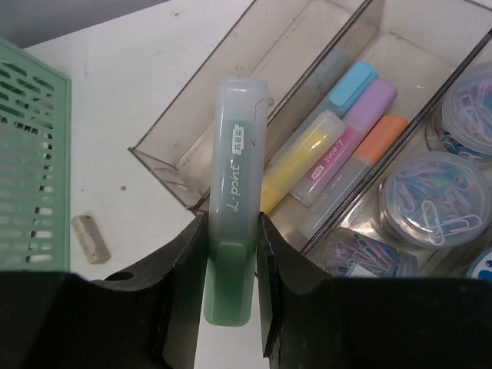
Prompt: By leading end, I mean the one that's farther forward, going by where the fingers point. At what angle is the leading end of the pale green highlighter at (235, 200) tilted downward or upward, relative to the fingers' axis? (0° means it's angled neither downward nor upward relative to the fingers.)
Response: Up by 43°

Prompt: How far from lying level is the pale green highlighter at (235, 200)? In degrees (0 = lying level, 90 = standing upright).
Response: 12°

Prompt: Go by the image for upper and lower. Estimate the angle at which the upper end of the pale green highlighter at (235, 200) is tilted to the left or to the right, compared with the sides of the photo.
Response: Right by 5°

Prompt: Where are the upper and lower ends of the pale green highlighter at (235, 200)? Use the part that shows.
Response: (245, 78) and (225, 326)

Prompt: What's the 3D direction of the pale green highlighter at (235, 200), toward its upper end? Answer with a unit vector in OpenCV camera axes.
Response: x=0.08, y=-0.99, z=-0.06

